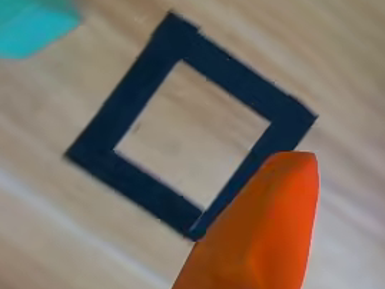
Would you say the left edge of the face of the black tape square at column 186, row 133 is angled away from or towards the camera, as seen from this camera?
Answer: away
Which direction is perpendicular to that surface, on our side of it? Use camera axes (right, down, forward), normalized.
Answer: [-0.37, 0.04, -0.93]
